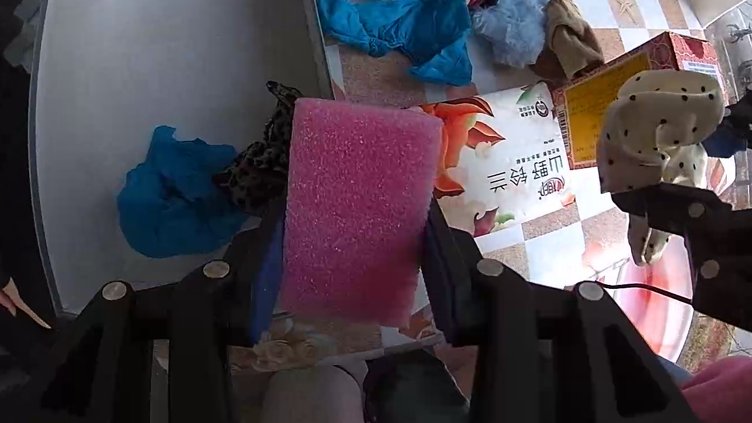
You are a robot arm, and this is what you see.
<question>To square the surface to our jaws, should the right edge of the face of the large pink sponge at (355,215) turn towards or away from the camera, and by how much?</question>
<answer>turn it away from the camera by 2 deg</answer>
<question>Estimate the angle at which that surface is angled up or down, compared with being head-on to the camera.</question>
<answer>down by 15 deg</answer>
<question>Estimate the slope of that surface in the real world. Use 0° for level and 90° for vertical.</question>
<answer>11 deg</answer>
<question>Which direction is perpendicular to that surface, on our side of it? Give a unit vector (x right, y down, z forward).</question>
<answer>(0.04, 0.24, -0.97)</answer>
